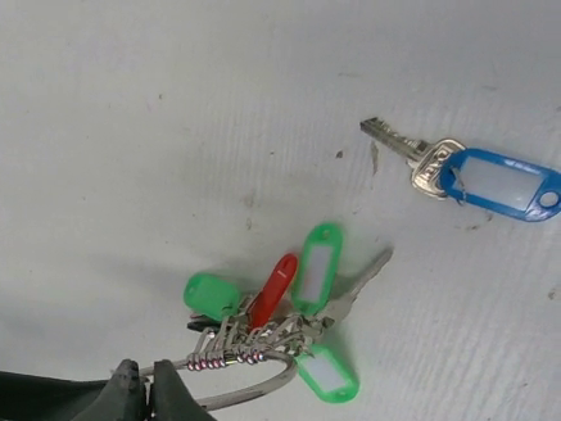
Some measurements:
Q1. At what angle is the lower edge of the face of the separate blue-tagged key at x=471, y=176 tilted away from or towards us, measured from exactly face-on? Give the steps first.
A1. Normal (right, down, forward): x=-0.34, y=0.12, z=-0.93
Result: 4° away

